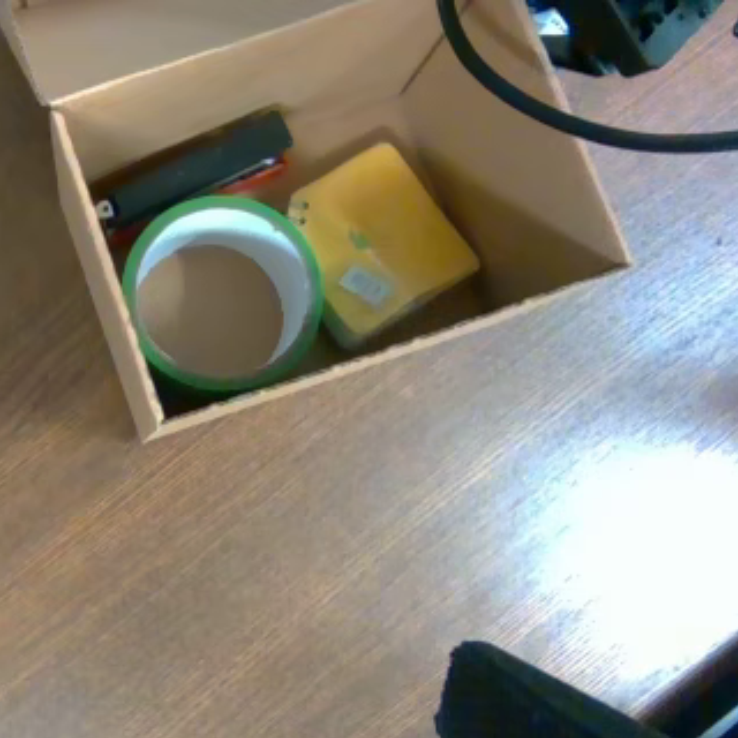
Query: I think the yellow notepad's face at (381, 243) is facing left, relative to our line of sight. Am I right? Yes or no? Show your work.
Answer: Normal (right, down, forward): (0.28, -0.25, -0.93)
Result: no
